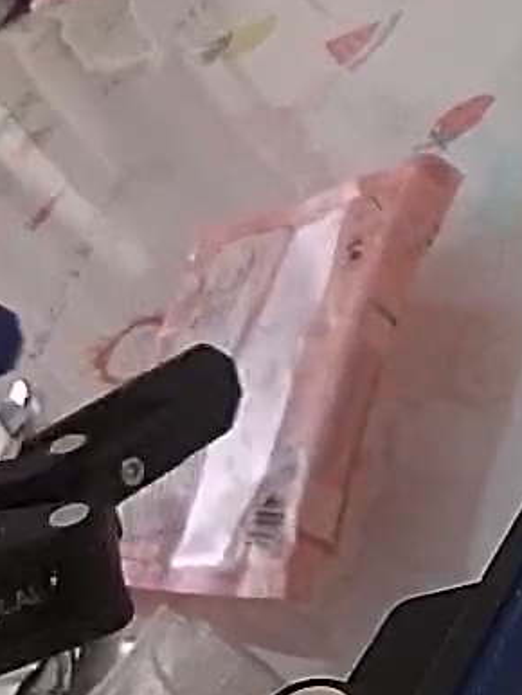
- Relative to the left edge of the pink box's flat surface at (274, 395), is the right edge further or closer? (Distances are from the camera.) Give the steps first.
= Normal (right, down, forward): x=-0.69, y=-0.55, z=-0.46
Result: closer
